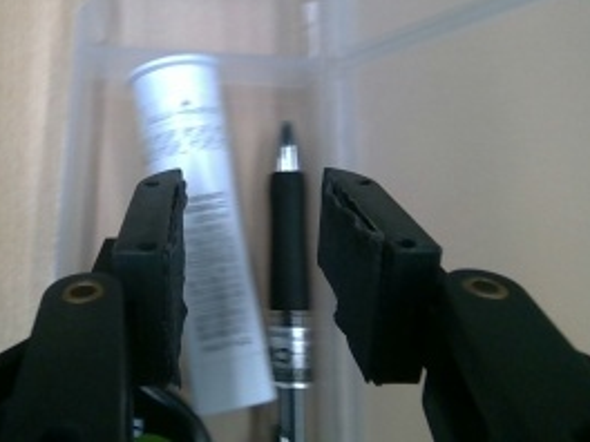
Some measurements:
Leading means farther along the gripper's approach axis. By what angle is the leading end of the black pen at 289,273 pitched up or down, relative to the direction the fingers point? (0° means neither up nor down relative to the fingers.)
up by 66 deg
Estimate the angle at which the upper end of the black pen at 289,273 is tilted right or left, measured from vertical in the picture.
left by 1 deg
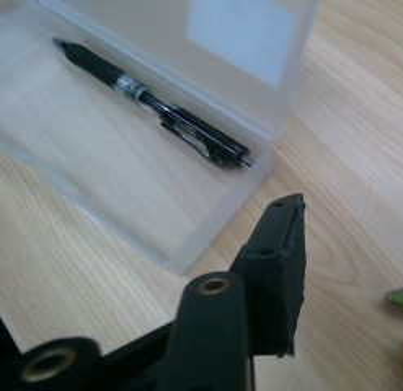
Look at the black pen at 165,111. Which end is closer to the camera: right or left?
right
